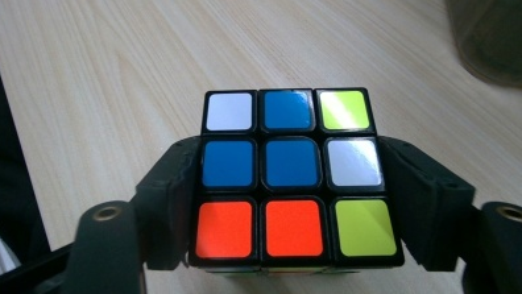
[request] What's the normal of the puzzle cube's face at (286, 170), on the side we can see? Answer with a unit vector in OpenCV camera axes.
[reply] x=-0.05, y=-0.42, z=-0.91
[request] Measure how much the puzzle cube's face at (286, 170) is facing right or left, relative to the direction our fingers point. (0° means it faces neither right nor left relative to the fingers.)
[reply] left by 4°
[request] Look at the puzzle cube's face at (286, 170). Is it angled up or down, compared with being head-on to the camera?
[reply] up
